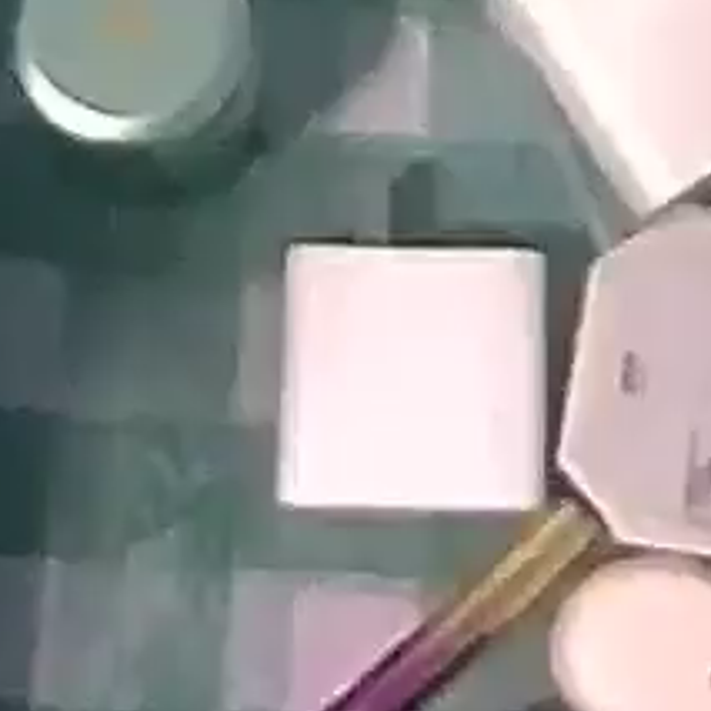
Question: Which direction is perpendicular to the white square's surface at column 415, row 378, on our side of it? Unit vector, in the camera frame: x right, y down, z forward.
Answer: x=0.00, y=-0.09, z=-1.00

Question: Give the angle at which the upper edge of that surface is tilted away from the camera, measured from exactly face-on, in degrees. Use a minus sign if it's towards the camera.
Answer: 5

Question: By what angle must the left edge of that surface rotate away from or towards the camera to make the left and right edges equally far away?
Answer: turn it away from the camera by 1 deg

